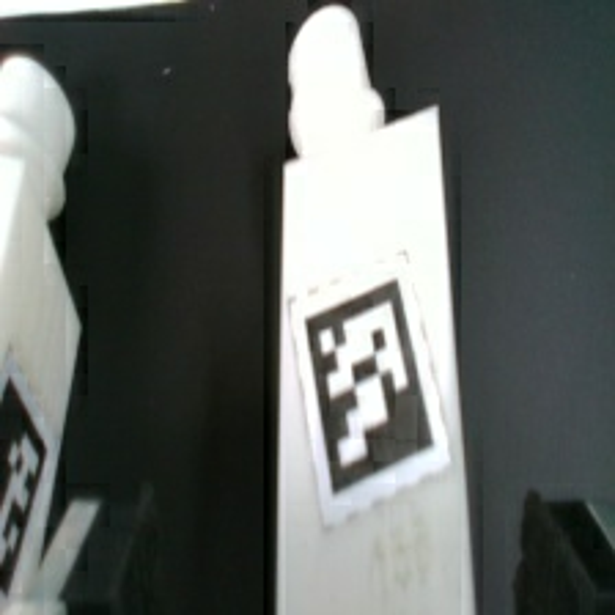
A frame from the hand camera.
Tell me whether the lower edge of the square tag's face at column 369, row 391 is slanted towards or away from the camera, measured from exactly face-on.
towards the camera

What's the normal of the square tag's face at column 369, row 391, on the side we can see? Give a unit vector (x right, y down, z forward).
x=0.02, y=-0.39, z=-0.92

